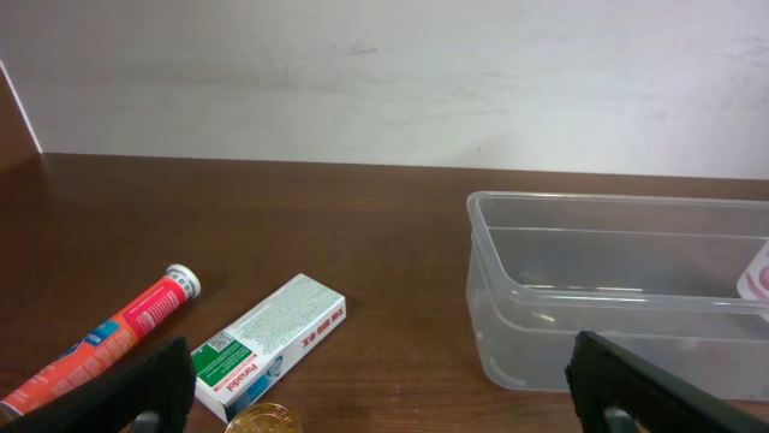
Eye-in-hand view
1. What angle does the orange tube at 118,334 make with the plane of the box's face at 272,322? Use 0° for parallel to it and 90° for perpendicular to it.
1 deg
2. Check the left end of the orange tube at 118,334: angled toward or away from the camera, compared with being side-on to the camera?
Toward
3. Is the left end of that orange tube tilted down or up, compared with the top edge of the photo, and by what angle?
38 deg down
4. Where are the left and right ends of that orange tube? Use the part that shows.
14,414 and 194,275
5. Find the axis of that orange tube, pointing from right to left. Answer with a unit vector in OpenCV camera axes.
x=-0.37, y=0.46, z=-0.81
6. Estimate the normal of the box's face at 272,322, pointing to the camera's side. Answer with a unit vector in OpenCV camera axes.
x=0.04, y=-0.86, z=-0.50
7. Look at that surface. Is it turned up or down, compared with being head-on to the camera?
Up
